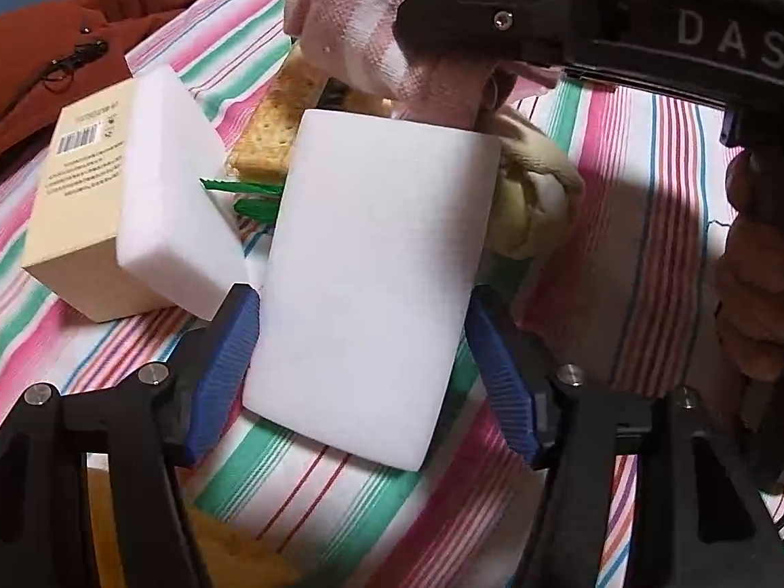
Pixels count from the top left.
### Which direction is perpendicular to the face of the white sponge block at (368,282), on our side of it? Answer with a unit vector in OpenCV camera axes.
[-0.21, 0.07, -0.97]

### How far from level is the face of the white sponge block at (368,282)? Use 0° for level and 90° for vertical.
29 deg.

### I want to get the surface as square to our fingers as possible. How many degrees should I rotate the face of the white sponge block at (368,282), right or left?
Turn it right by 19 deg.

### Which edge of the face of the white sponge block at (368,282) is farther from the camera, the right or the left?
Left.

